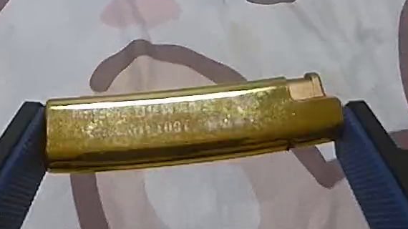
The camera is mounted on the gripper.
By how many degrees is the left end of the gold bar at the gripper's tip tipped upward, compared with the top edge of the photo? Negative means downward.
-7

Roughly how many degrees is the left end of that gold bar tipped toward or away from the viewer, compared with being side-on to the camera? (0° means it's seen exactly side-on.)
0 deg

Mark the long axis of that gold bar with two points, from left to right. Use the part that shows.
x=45, y=138 and x=340, y=102

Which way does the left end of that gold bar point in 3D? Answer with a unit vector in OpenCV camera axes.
(-0.99, 0.13, -0.03)

